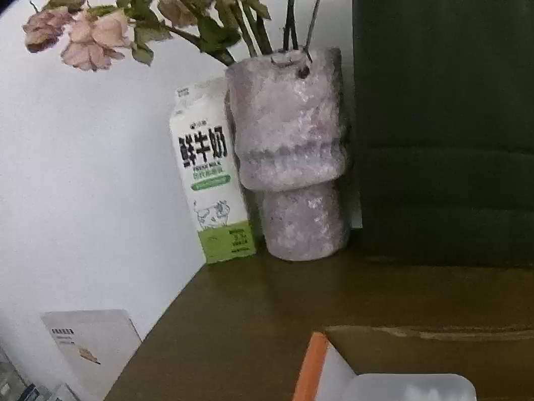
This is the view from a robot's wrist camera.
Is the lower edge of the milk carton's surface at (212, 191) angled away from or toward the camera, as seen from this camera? Away.
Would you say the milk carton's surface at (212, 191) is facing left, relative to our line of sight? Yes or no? Yes.
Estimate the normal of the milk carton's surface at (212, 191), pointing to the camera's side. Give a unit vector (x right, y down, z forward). [-0.13, 0.31, -0.94]
